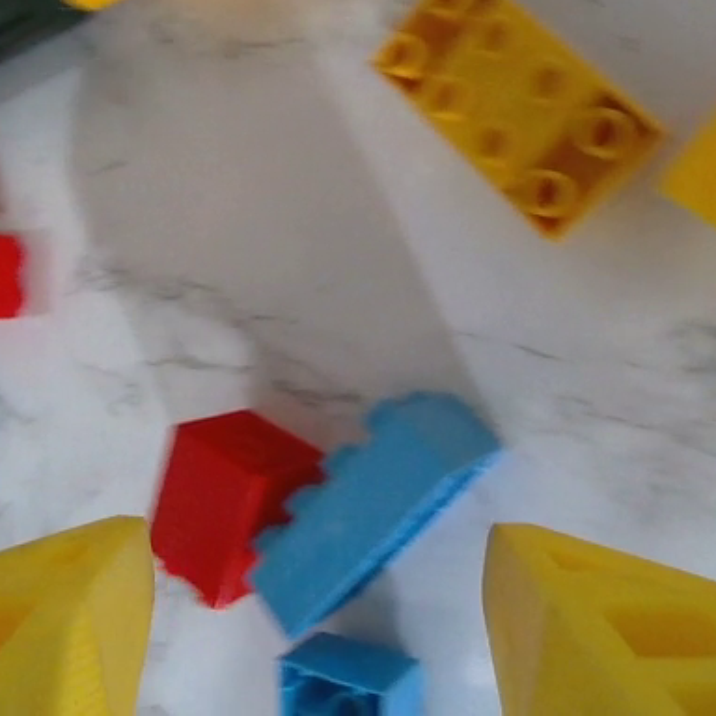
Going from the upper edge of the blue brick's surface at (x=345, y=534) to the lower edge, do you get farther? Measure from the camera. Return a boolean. true
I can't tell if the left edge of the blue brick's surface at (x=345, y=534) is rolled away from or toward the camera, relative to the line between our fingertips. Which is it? away
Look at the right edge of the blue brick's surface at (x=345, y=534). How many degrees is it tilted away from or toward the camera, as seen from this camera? toward by 33 degrees
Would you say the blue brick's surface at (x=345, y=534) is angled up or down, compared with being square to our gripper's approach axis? up
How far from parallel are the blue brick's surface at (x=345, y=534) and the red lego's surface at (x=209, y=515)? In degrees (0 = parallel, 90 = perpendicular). 1 degree
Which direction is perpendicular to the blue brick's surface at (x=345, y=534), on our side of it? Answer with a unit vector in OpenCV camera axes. (-0.50, 0.10, -0.86)
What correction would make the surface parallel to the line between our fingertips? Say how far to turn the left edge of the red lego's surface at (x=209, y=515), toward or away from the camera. turn it toward the camera by 34 degrees
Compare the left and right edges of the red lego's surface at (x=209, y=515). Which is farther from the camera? left
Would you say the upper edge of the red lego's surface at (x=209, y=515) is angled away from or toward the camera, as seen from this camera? toward
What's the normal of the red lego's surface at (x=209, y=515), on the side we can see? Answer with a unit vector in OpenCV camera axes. (-0.52, 0.08, -0.85)
